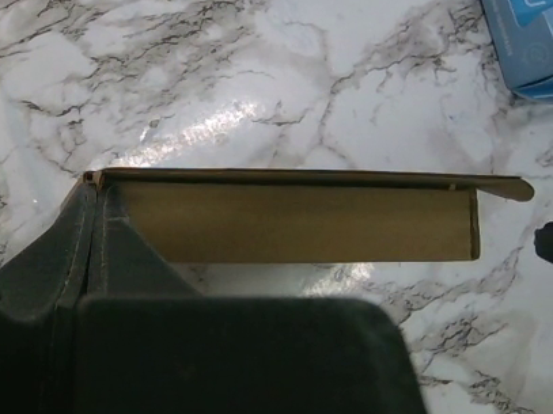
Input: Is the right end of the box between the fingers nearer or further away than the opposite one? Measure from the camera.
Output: further away
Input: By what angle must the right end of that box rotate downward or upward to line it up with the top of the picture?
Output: turn it upward by 1°
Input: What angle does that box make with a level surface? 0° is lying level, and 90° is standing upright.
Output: 0°
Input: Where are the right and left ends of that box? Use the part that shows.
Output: column 536, row 221 and column 82, row 213
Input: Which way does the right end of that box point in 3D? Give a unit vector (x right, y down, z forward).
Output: (0.90, 0.00, 0.44)
